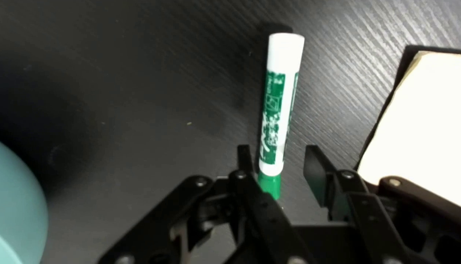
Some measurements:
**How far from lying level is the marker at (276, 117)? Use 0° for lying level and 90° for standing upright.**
0°

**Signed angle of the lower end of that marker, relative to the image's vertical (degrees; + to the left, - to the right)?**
8

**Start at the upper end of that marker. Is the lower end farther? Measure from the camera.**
yes

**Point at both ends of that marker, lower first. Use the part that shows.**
(265, 197) and (287, 32)

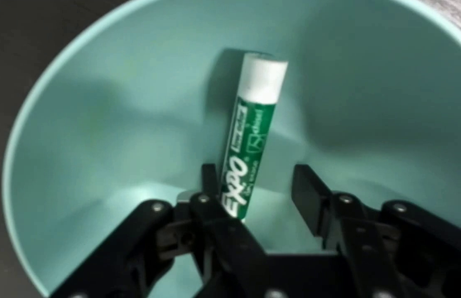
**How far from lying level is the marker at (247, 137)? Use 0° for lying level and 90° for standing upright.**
0°

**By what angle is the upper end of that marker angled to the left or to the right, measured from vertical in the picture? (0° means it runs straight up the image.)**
to the right by 12°

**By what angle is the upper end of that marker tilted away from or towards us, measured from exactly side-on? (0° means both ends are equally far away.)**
towards us by 25°

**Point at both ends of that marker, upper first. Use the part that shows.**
(265, 54) and (229, 216)

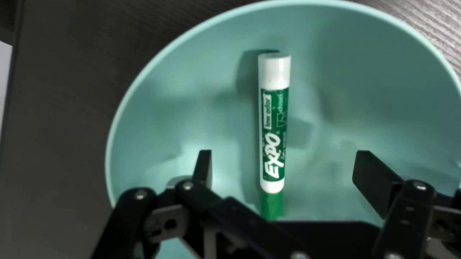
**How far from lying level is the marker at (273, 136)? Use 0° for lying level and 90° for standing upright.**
0°

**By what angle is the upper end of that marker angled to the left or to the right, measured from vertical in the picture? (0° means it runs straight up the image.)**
to the right by 1°

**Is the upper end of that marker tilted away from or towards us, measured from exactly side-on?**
towards us

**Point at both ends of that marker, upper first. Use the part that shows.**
(275, 52) and (270, 220)

